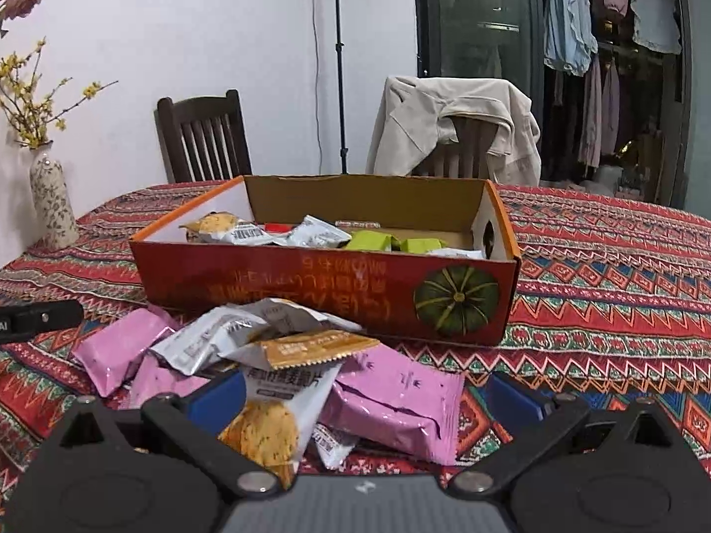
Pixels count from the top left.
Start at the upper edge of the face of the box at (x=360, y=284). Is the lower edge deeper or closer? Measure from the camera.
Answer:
deeper
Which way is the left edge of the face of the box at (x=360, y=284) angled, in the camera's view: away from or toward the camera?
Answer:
away
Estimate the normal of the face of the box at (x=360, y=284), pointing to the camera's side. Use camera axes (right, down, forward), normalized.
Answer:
x=-0.23, y=0.48, z=-0.85
